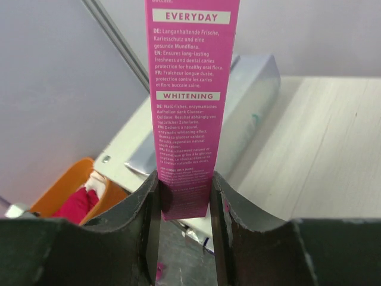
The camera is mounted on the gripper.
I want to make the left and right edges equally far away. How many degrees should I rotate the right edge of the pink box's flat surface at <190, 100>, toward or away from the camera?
Turn it toward the camera by 10 degrees
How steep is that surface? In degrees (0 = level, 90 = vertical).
84 degrees
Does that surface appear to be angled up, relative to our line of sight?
No
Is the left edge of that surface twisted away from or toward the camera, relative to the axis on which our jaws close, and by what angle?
Toward the camera by 8 degrees
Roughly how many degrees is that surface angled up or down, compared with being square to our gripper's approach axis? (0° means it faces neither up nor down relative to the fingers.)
Up by 10 degrees
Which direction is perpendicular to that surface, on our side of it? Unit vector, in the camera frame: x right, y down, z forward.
x=0.15, y=0.63, z=-0.76
